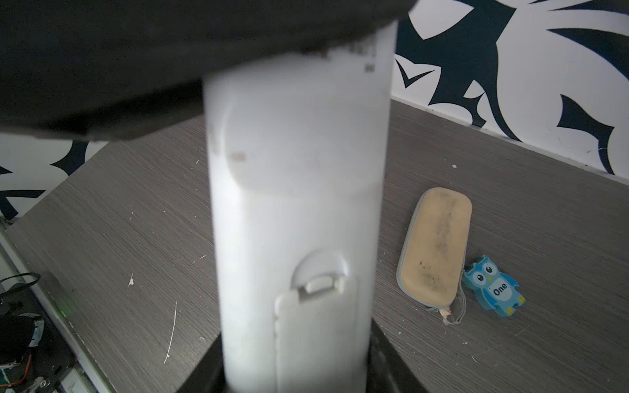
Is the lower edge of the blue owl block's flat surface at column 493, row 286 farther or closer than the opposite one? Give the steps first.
Normal (right, down, forward): [-0.05, -0.47, -0.88]
Result: Closer

